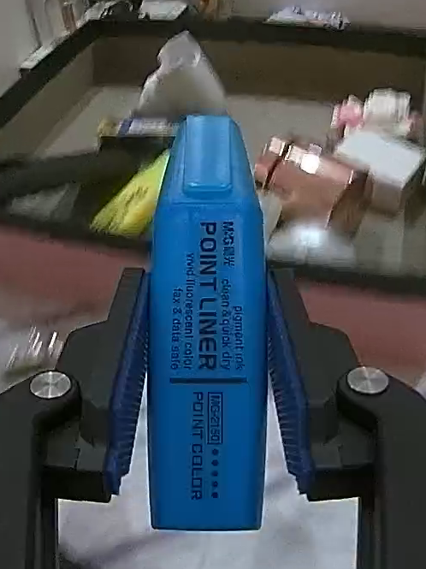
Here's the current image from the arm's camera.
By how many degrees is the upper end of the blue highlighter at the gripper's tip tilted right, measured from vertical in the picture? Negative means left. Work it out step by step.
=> Ends: upper (205, 116); lower (205, 530)
Result: 0
